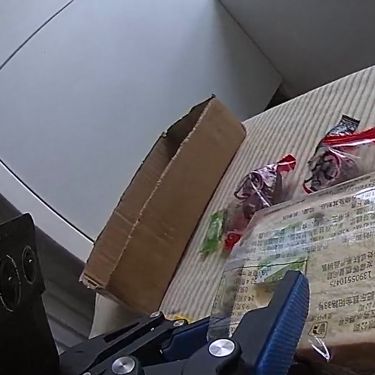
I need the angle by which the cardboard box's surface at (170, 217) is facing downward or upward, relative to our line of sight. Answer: up by 1 degree
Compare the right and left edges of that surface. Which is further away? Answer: right
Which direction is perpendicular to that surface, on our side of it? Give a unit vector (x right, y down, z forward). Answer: (0.54, -0.07, -0.84)
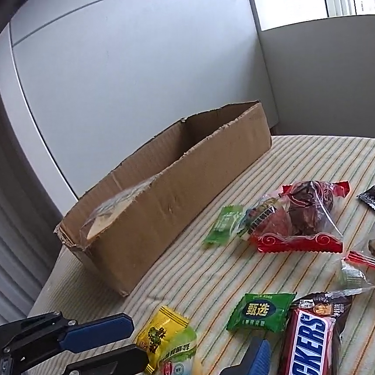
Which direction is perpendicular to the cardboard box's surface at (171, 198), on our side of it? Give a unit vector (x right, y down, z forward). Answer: (0.64, 0.16, -0.75)
